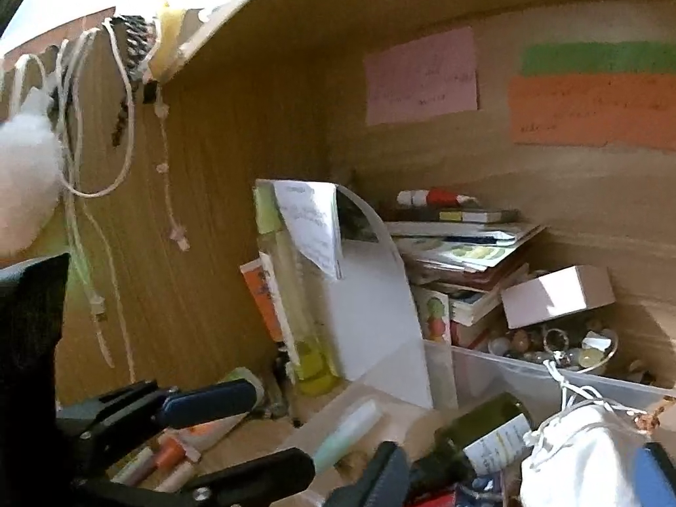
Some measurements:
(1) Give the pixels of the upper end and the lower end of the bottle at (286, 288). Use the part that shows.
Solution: (262, 180) and (320, 394)
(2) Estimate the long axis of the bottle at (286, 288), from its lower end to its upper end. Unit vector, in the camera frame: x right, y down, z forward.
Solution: x=-0.22, y=-0.95, z=-0.21
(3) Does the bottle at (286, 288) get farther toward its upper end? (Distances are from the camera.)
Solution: no
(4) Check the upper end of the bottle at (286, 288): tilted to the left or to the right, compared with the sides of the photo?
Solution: left
